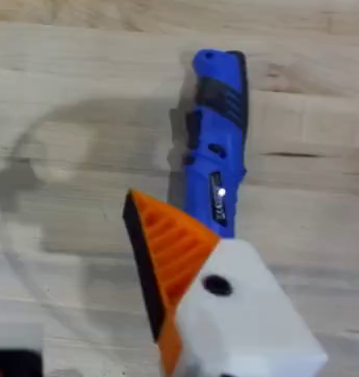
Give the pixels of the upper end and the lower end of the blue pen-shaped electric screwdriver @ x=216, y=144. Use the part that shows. x=224, y=47 and x=208, y=234
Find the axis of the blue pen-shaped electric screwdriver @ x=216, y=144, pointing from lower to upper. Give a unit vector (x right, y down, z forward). x=0.08, y=-1.00, z=-0.03
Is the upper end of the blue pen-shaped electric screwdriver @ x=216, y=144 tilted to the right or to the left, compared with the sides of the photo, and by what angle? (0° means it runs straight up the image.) 5° to the right.
